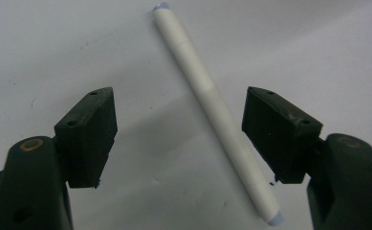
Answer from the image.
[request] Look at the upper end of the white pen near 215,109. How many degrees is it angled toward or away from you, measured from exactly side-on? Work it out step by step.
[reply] Ends: upper 157,5; lower 277,224
Axis, lower to upper (right, down, forward): (-0.48, -0.88, -0.01)
Result: Toward me by 4°.
